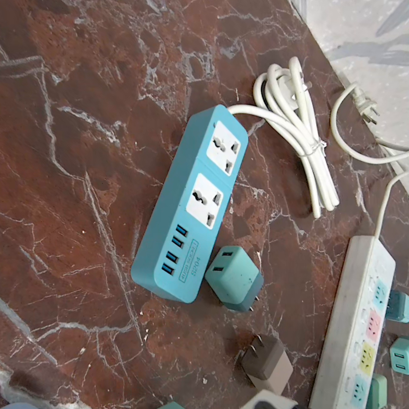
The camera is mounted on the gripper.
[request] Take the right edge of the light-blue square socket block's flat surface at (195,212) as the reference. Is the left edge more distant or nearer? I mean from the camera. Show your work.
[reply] Normal (right, down, forward): x=0.72, y=-0.07, z=-0.69
Result: Nearer.
